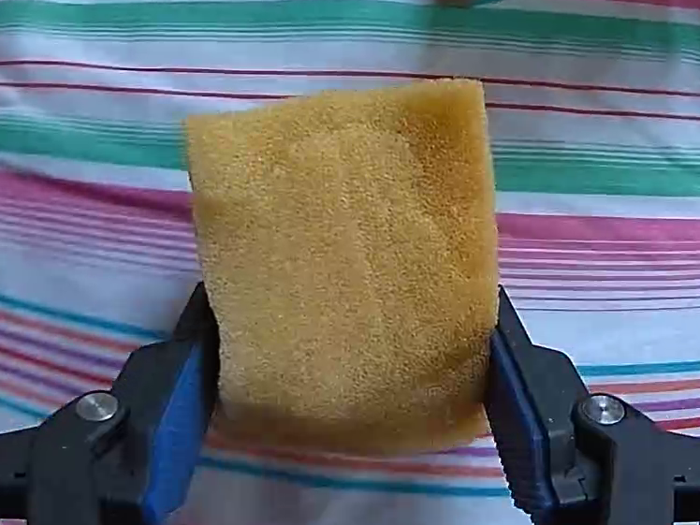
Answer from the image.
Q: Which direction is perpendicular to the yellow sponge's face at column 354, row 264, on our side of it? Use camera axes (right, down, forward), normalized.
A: (0.02, 0.08, -1.00)
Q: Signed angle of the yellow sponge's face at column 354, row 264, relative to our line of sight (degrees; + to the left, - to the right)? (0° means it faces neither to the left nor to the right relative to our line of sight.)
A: -2
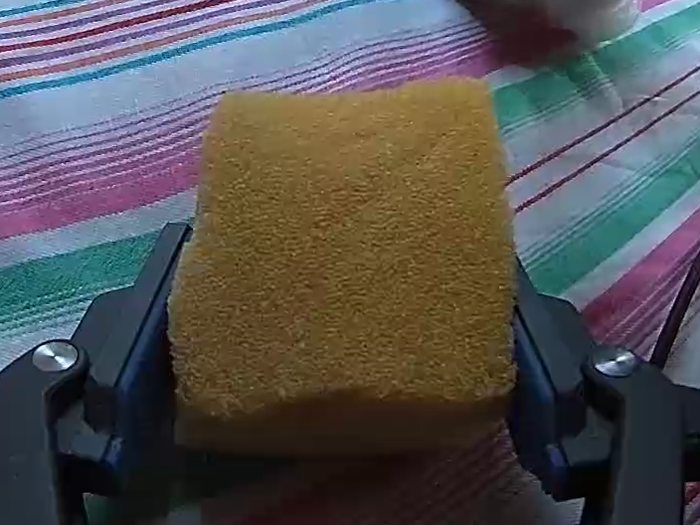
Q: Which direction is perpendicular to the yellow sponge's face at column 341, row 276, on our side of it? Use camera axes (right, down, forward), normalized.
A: (0.04, -0.39, -0.92)
